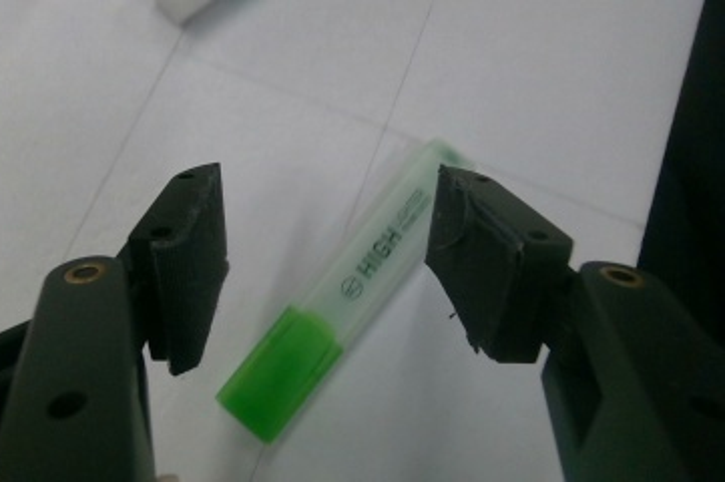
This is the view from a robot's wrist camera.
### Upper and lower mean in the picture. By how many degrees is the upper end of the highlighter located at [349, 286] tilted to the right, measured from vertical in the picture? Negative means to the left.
37

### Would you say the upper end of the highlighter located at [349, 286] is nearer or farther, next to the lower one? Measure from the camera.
farther

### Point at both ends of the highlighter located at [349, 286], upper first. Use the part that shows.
[452, 148] and [244, 425]

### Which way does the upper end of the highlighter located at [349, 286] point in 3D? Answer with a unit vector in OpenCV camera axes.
(0.58, -0.78, 0.23)

